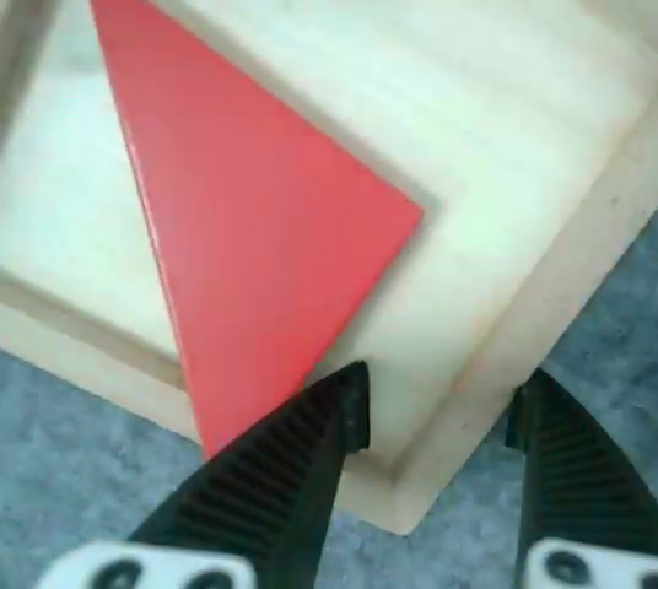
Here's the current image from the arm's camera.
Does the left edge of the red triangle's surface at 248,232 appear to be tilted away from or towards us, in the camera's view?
away

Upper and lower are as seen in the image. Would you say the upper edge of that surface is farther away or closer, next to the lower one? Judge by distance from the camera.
closer

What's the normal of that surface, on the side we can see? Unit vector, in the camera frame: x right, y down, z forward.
[-0.10, 0.28, -0.95]

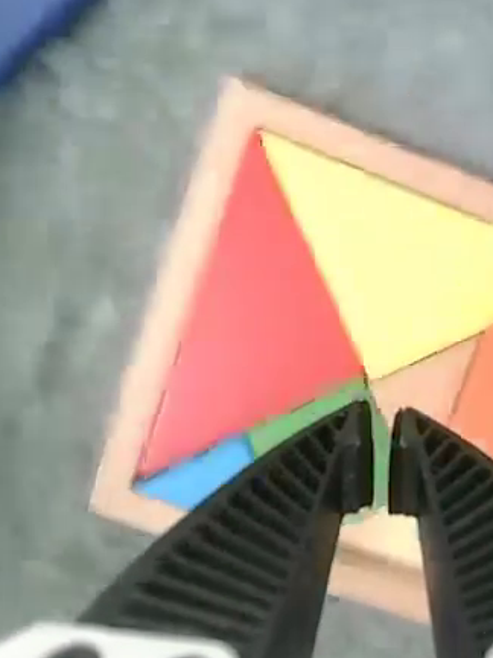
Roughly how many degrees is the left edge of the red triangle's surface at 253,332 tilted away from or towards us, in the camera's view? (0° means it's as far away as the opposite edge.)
away by 13 deg

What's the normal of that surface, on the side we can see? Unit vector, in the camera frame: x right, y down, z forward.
[-0.22, 0.13, -0.97]

